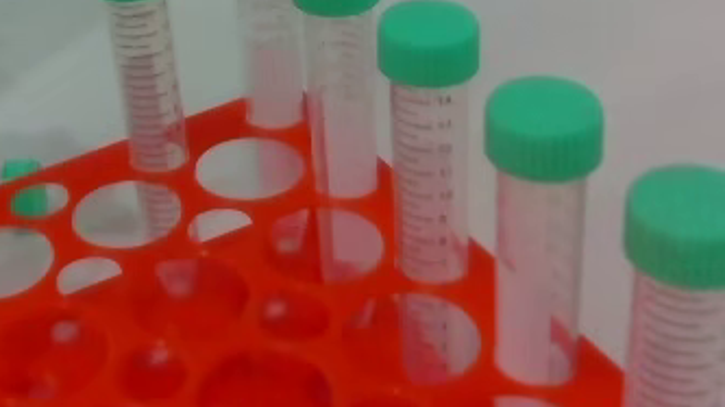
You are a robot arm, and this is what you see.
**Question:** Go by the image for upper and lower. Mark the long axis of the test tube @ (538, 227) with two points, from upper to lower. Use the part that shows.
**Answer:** (542, 76) and (535, 384)

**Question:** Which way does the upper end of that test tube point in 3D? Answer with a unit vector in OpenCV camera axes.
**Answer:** (-0.04, -0.69, -0.72)

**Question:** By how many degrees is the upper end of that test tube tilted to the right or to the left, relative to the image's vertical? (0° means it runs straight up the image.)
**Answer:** 1° right.

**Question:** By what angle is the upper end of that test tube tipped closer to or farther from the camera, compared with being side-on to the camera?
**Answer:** 48° closer.

